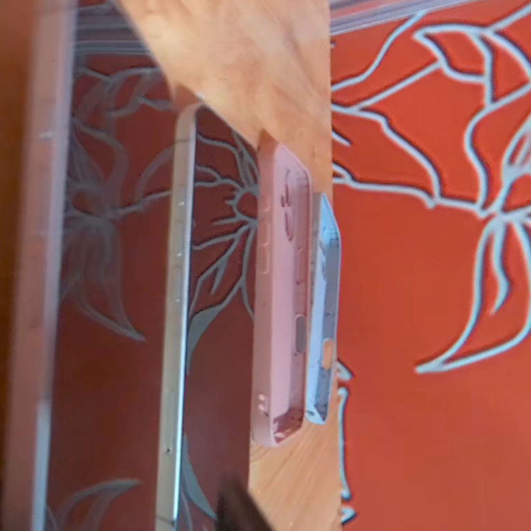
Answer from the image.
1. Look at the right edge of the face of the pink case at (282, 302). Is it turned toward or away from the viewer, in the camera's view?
Away
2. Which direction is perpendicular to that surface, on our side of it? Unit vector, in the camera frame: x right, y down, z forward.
[0.96, 0.00, -0.28]
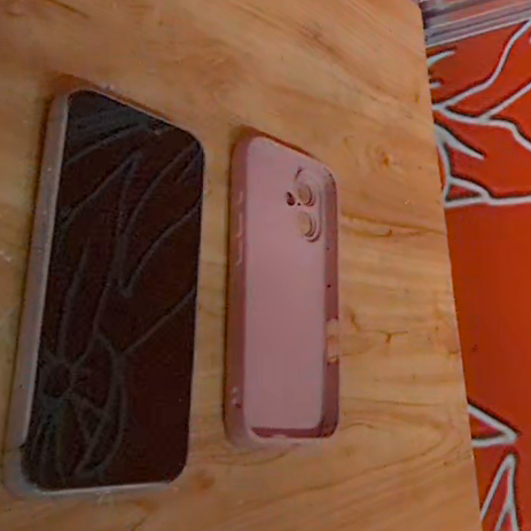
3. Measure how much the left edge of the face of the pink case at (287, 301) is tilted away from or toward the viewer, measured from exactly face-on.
56 degrees toward
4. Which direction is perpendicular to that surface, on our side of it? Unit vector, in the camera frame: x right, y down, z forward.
[0.80, -0.20, -0.56]
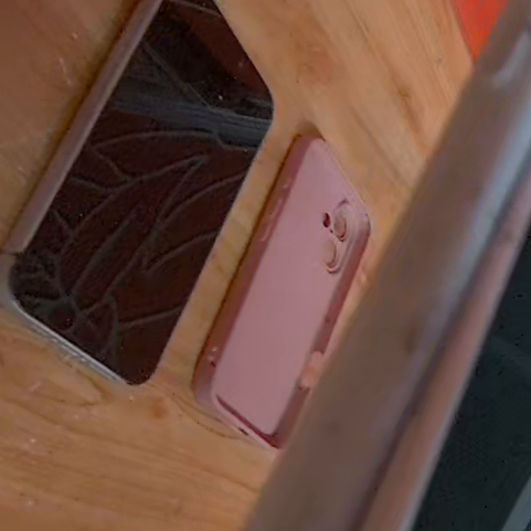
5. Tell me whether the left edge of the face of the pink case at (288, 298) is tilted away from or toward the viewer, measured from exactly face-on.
Toward
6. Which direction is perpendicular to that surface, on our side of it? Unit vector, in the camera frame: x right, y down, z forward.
[0.82, 0.12, -0.57]
